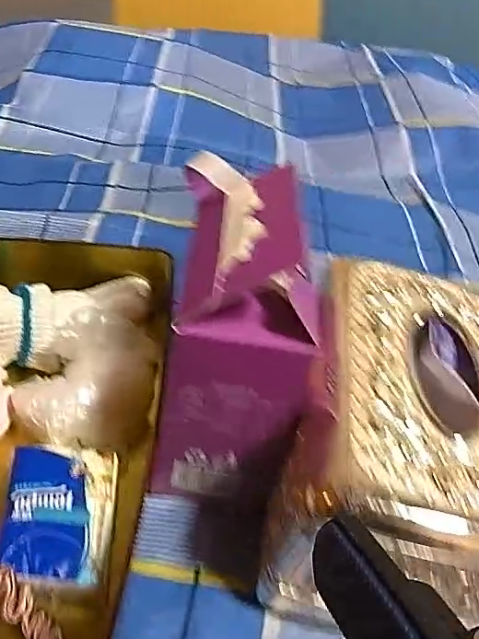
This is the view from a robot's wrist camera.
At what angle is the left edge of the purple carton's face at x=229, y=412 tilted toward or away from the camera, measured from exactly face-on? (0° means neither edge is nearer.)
Away by 3 degrees
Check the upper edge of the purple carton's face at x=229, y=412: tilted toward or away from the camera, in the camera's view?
Toward
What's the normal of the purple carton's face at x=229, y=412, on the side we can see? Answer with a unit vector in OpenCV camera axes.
x=-0.01, y=0.62, z=-0.78
